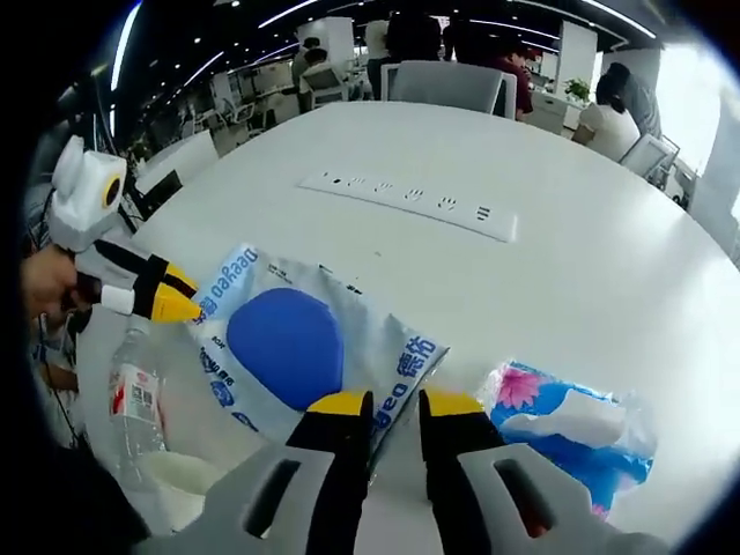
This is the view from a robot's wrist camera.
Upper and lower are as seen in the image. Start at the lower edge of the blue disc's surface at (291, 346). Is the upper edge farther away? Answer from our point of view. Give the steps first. Normal (right, down, forward): [-0.16, -0.54, -0.83]
Result: yep
